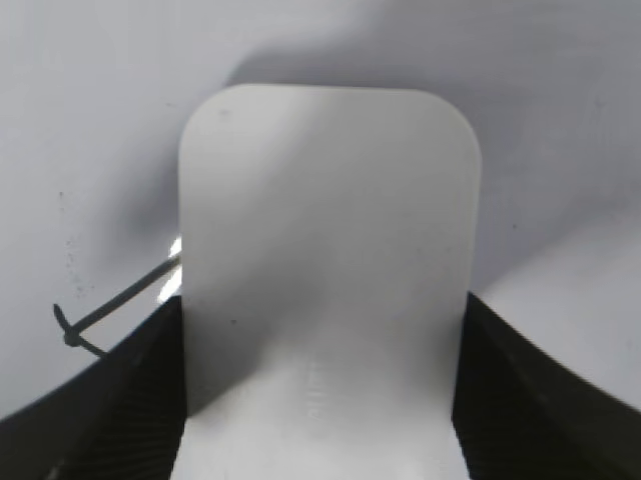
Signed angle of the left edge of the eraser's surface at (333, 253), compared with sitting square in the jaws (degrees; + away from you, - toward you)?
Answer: 5
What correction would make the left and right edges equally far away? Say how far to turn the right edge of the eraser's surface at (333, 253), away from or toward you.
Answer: Turn it away from me by 2 degrees
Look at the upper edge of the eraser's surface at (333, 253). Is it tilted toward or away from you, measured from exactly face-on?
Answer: Toward
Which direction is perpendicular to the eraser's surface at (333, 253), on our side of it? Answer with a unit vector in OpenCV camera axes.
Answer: (-0.06, 0.25, -0.97)
